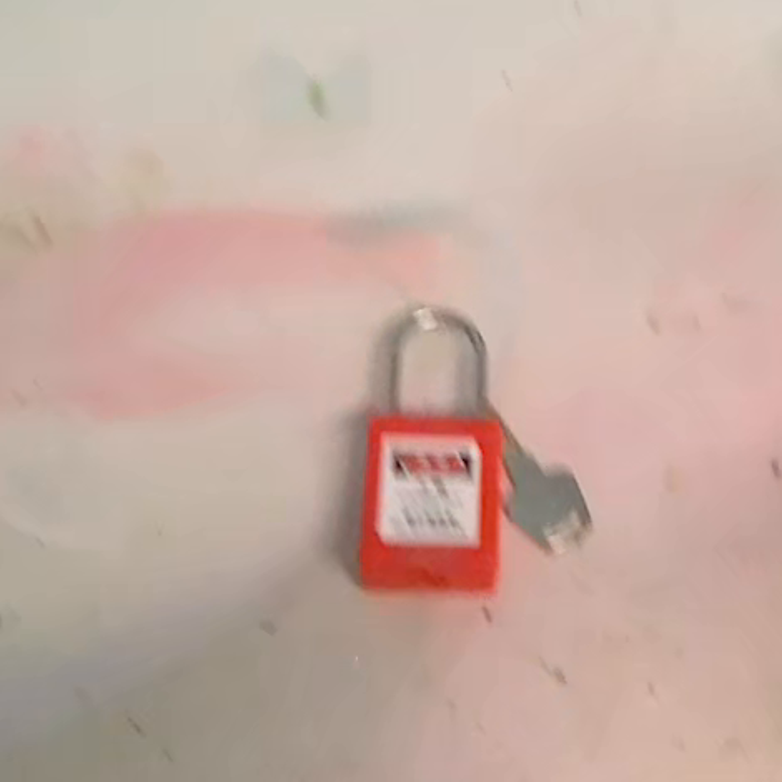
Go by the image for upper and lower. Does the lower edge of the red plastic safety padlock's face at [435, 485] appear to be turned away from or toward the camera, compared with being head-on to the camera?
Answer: Toward the camera
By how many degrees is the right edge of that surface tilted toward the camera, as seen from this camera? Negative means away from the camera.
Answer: 1
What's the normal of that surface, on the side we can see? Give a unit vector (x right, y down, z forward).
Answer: (-0.05, -0.54, -0.84)
